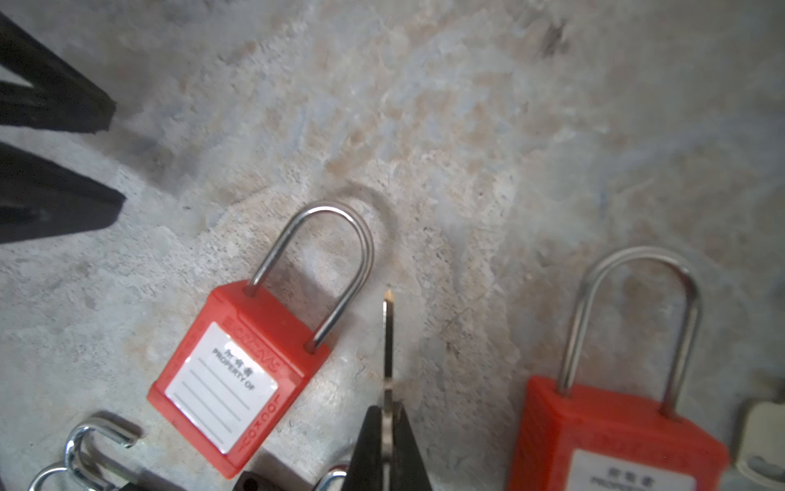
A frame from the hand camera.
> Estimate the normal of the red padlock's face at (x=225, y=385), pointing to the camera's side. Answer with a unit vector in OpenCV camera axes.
(-0.13, 0.04, -0.99)
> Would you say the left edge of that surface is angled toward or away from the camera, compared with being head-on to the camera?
away
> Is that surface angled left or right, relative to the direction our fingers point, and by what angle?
left by 12 degrees
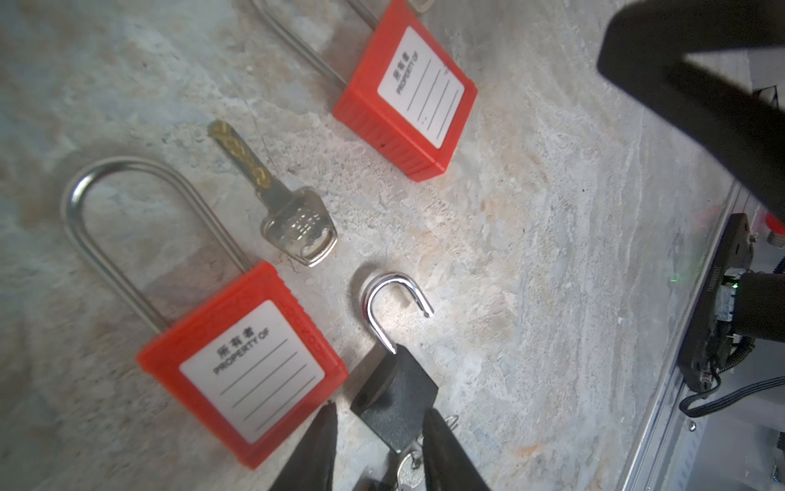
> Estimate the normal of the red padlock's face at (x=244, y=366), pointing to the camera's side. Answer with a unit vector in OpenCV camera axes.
(0.49, 0.02, -0.87)
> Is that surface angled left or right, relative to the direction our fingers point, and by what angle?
right by 28 degrees
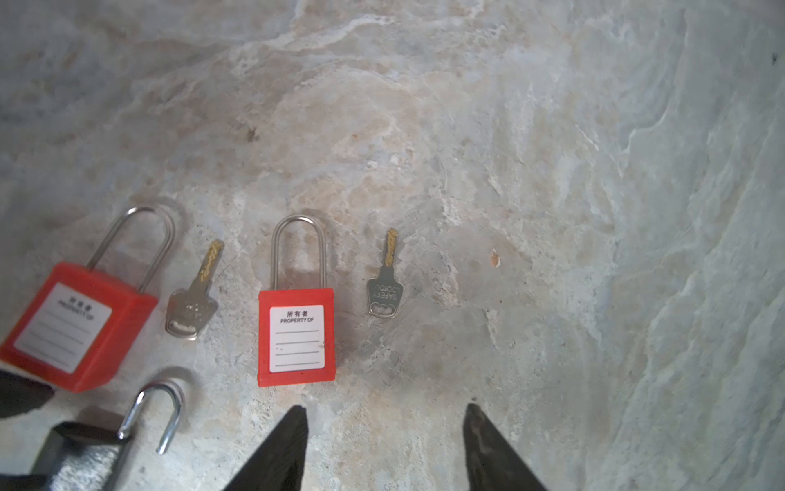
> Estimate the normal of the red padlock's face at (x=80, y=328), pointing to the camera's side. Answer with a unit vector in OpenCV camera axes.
(0.19, -0.19, -0.96)
